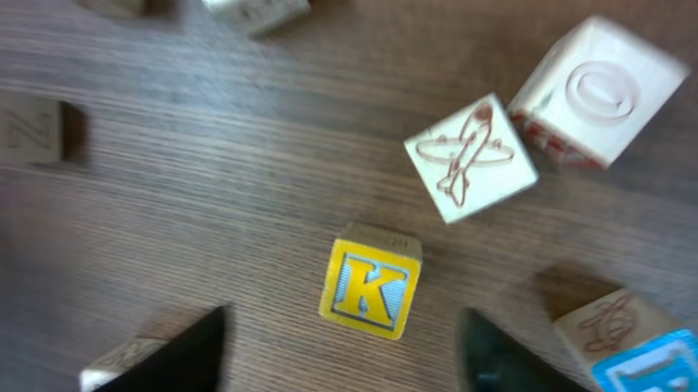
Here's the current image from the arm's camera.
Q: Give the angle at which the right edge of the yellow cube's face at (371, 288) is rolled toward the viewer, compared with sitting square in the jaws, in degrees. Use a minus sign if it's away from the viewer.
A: 9
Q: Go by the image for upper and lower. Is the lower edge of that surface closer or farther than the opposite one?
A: Farther
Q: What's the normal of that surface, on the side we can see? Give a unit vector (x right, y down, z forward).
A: [-0.16, 0.11, -0.98]
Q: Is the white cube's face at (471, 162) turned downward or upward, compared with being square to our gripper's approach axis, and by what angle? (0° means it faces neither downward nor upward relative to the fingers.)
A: Upward by 16 degrees
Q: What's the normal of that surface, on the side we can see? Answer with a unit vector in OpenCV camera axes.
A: [-0.18, 0.15, -0.97]
